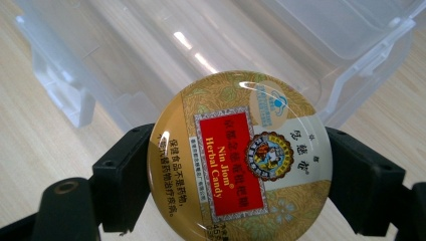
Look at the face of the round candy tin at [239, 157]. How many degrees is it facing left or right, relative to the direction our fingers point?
1 degree left

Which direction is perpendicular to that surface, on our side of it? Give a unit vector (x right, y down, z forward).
(-0.01, -0.08, -1.00)

